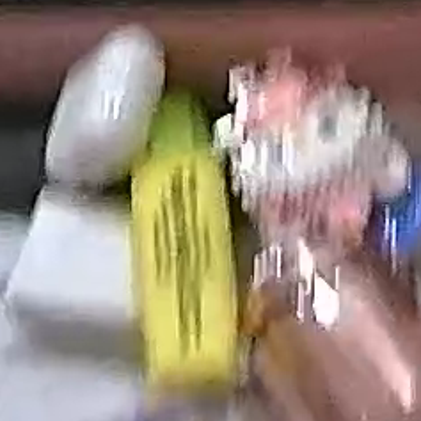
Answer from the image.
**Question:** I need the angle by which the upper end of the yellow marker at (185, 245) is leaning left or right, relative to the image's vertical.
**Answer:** left by 3 deg

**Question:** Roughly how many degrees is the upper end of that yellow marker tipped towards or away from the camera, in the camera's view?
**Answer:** away by 43 deg

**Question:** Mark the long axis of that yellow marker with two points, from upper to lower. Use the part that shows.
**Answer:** (179, 92) and (192, 396)

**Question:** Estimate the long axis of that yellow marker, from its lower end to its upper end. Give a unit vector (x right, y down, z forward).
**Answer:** x=-0.05, y=-0.73, z=0.69

